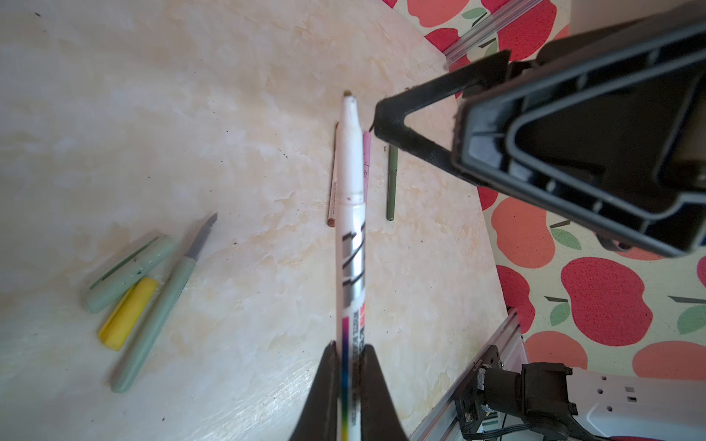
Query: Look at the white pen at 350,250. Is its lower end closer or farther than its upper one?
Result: farther
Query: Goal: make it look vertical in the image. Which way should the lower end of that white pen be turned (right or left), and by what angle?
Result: 0°
